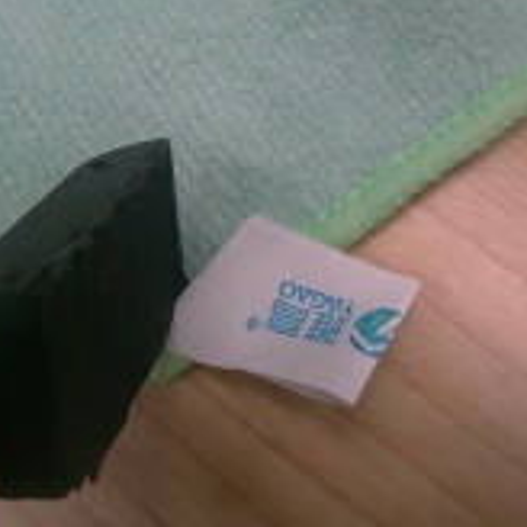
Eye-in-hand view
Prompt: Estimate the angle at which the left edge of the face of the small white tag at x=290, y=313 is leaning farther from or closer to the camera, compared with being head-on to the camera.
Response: 5 degrees farther.

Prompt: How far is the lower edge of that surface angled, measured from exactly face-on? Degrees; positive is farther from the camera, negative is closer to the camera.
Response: -4

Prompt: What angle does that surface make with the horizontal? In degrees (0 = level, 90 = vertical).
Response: 3 degrees.

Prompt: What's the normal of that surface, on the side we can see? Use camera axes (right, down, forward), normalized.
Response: (-0.13, -0.15, -0.98)

